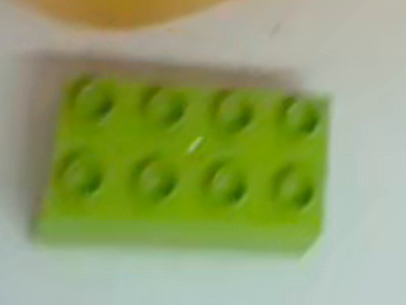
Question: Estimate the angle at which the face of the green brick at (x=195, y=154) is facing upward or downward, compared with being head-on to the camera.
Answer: up by 17°

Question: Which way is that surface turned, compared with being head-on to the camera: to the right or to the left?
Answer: right

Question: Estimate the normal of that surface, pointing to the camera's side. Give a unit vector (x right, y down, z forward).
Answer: [0.19, -0.29, -0.94]

